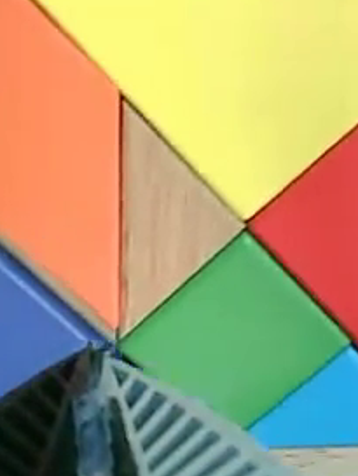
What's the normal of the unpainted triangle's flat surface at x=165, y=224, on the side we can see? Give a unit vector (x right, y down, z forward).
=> [0.10, 0.29, -0.95]
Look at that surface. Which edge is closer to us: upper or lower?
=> Upper.
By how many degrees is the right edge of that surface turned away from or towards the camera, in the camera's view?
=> Away by 5 deg.
